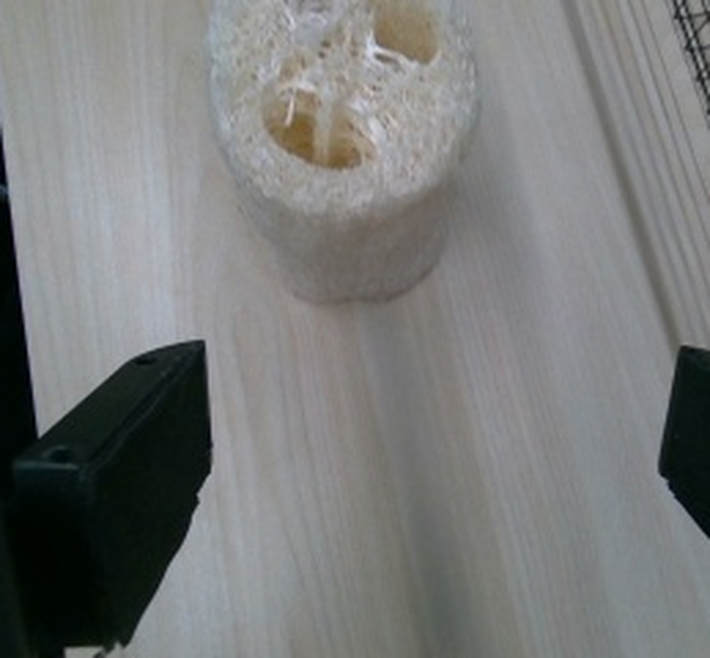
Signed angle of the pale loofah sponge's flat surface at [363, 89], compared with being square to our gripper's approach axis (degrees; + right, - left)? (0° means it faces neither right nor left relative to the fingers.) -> 9
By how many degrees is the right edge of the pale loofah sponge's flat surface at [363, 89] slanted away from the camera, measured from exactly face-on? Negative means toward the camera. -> 8
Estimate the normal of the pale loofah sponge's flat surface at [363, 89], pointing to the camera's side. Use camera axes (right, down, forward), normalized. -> x=0.11, y=-0.04, z=-0.99
